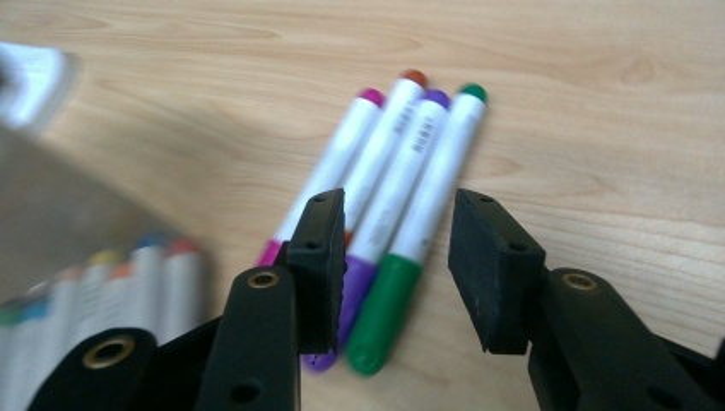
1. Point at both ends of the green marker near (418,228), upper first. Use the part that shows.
(478,85) and (357,372)
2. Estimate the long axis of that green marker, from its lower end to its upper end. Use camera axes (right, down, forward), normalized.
(0.41, -0.88, 0.25)
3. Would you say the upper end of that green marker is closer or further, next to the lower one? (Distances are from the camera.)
Further
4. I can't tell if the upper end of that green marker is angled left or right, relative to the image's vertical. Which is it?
Right
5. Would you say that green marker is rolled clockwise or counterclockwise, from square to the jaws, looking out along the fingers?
Clockwise
